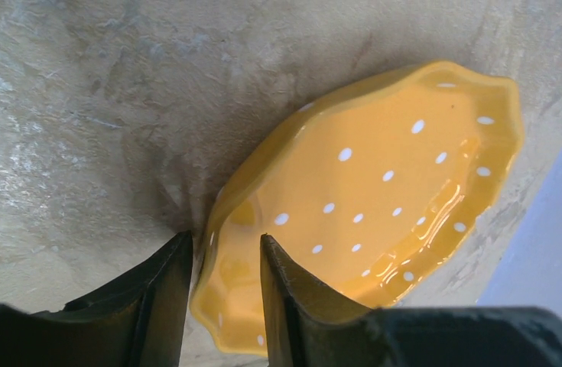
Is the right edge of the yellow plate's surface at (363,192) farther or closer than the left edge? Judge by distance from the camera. Farther
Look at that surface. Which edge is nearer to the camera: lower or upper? Upper
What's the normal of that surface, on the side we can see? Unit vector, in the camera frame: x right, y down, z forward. (0.46, 0.57, -0.68)
